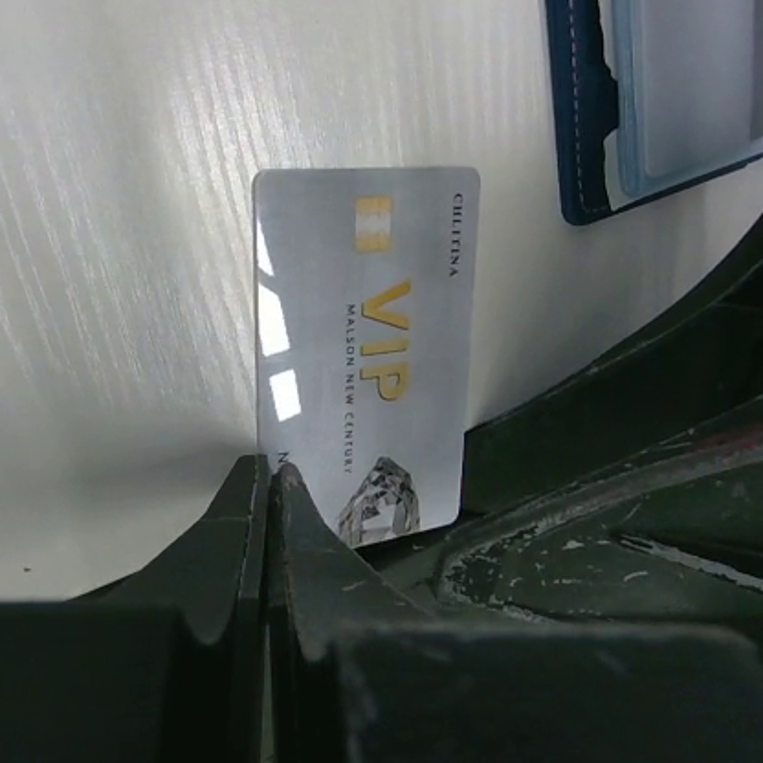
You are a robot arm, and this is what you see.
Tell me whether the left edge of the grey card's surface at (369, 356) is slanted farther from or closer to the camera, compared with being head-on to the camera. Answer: closer to the camera
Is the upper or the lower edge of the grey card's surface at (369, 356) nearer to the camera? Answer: the upper edge
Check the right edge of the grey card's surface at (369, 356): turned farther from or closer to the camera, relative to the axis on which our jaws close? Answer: farther from the camera
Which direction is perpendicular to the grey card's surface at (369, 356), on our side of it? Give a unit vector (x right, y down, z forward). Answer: [0.55, 0.25, -0.80]
